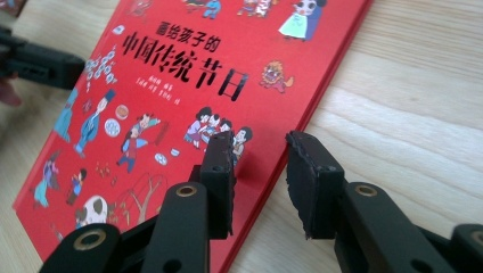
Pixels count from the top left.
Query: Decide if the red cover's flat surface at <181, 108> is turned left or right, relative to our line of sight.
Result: left
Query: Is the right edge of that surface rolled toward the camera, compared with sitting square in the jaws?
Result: yes
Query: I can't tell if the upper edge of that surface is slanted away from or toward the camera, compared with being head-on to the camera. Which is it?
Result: away
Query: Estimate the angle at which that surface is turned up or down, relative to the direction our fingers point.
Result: up by 34°
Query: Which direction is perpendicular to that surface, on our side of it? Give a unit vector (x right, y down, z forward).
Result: [-0.41, -0.26, -0.88]
